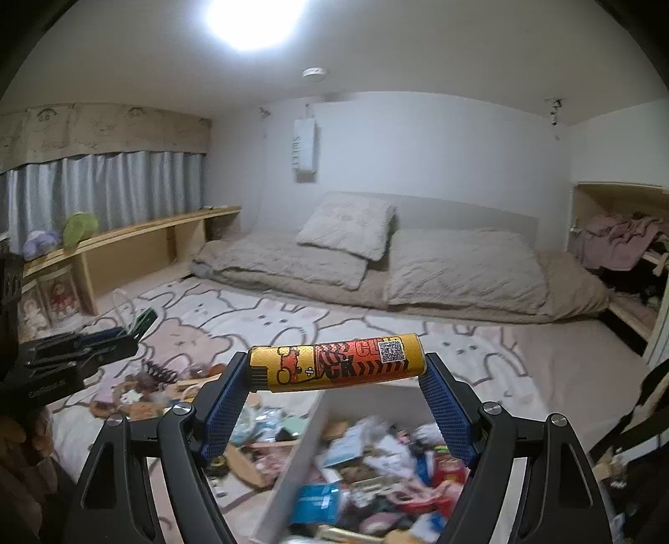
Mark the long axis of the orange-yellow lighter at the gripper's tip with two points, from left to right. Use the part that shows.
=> [247, 370] and [424, 352]
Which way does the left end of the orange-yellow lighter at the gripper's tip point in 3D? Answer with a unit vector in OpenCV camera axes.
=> (-1.00, 0.09, -0.04)
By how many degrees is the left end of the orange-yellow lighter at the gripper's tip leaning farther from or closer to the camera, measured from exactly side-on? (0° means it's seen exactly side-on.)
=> Closer by 1°
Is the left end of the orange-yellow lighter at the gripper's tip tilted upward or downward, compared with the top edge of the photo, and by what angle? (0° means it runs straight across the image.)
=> Down by 6°
